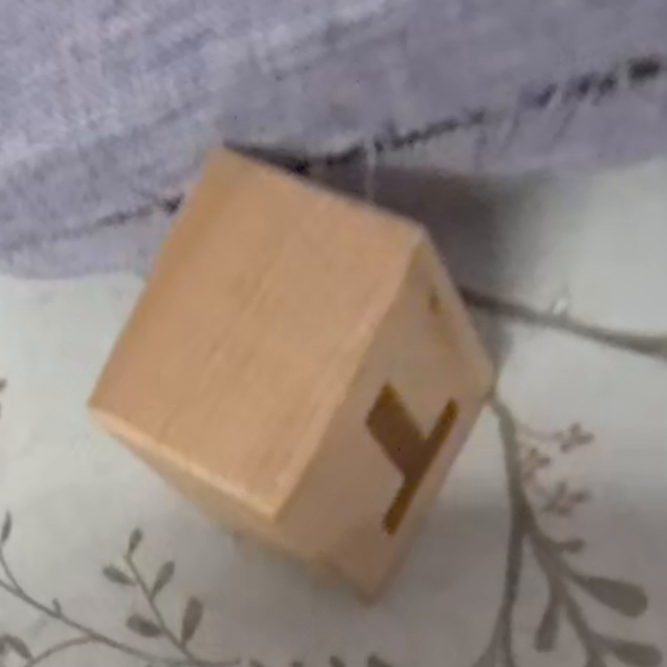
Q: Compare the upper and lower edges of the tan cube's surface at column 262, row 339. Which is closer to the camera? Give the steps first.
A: Normal (right, down, forward): [-0.35, -0.42, -0.84]
Result: The lower edge.
